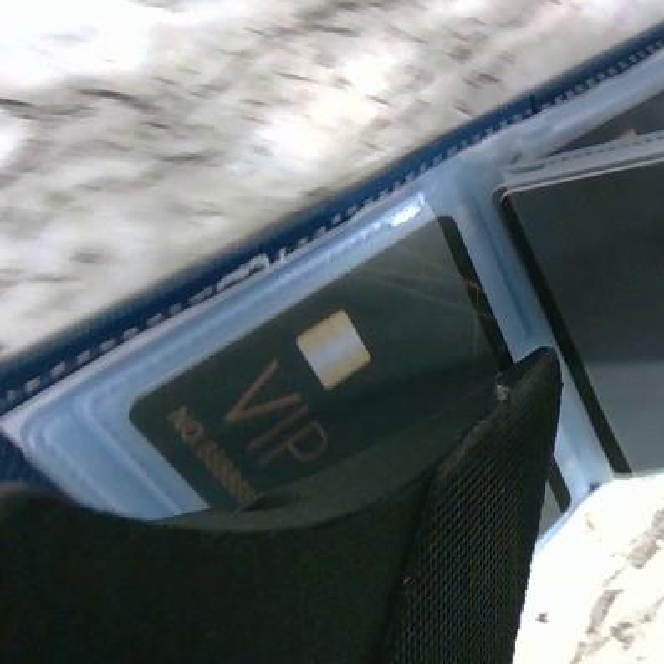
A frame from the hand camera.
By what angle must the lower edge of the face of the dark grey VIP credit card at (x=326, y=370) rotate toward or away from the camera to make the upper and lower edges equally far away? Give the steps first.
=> Normal (right, down, forward): [0.35, 0.22, -0.91]
Result: turn it toward the camera by 16°
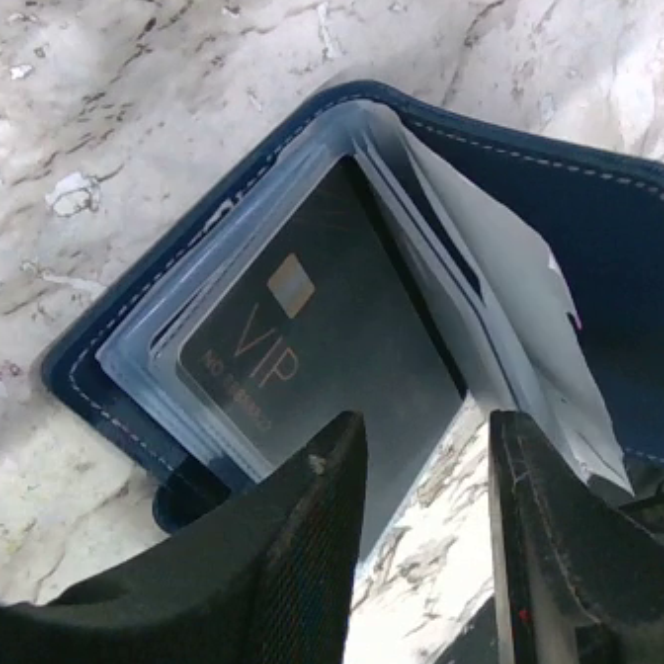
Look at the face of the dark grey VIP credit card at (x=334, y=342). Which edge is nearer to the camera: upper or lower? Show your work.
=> Normal (right, down, forward): [0.67, 0.32, -0.67]
Result: the upper edge
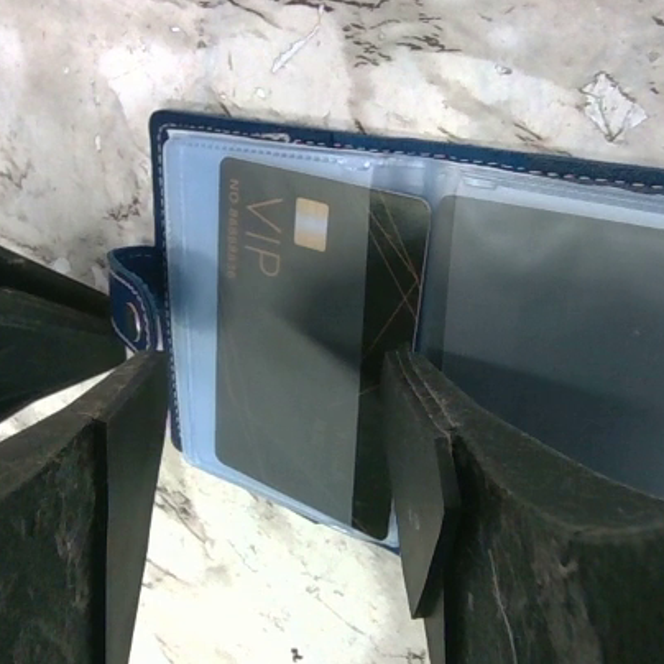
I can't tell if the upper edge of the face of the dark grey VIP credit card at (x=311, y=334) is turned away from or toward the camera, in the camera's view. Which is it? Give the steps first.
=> Normal (right, down, forward): [-0.56, 0.34, -0.76]
Result: toward the camera
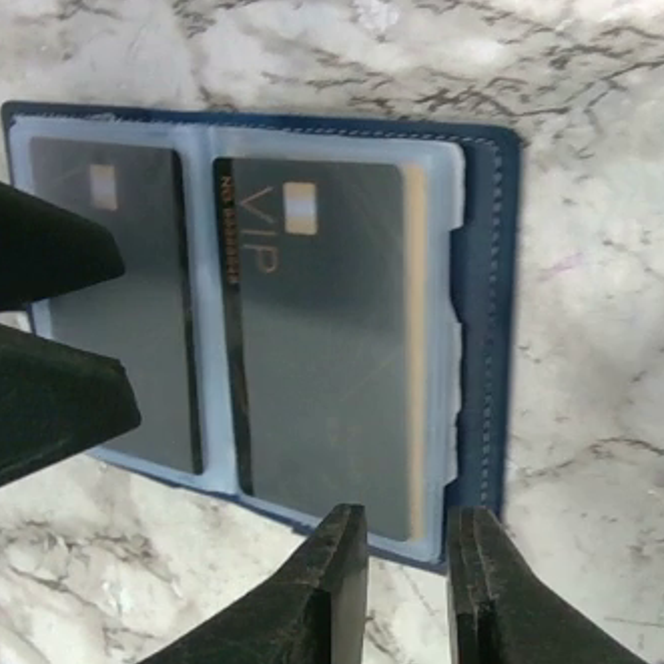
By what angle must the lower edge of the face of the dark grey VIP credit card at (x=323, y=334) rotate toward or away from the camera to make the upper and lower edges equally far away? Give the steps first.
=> Normal (right, down, forward): [-0.60, 0.21, -0.77]
Result: turn it toward the camera by 16°
